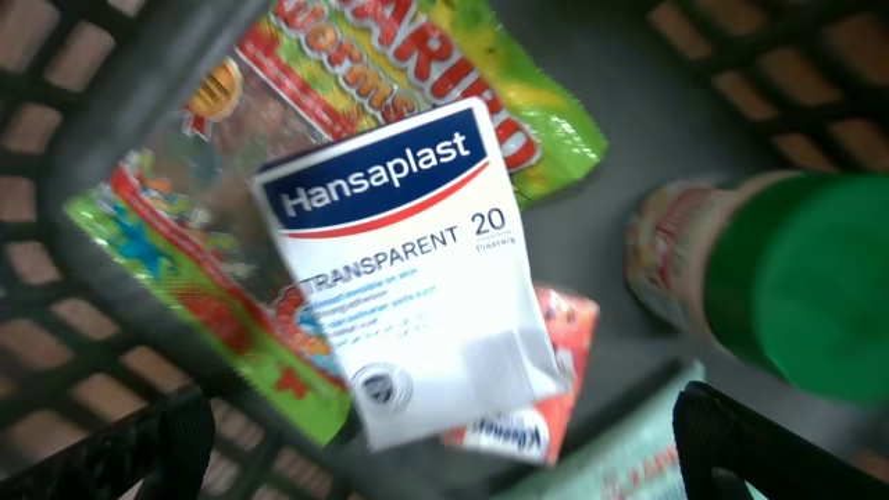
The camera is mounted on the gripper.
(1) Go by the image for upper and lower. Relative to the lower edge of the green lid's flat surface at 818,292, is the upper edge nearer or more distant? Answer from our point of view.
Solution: nearer
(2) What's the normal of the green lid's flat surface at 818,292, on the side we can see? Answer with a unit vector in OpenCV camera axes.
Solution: [0.01, 0.15, -0.99]
